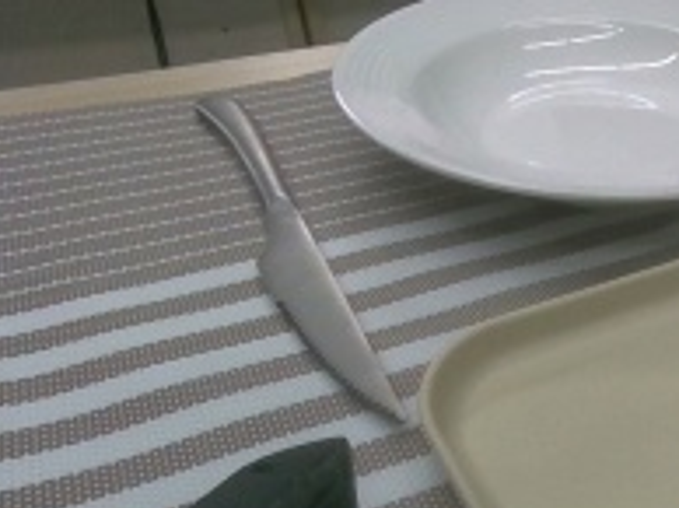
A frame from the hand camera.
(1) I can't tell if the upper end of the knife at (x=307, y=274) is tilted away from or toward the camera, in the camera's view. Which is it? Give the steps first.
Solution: Ends: upper (x=221, y=93); lower (x=381, y=432)
Axis, lower to upper (right, down, forward): [-0.24, -0.50, 0.83]
Result: Away.
